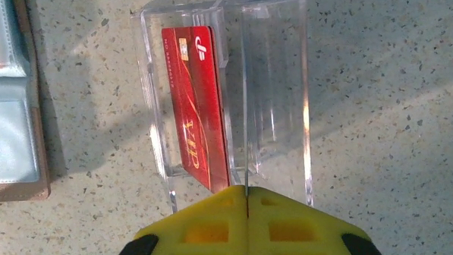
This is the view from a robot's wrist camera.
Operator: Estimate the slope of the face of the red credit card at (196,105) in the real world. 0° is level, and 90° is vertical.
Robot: 59 deg.
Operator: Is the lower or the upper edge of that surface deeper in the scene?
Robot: The lower edge.
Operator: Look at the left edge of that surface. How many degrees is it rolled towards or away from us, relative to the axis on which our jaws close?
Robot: 55 deg away from us.
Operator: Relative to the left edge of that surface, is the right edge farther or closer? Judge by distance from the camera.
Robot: Closer.
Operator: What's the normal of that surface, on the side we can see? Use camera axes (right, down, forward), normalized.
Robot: x=-0.85, y=0.27, z=-0.46
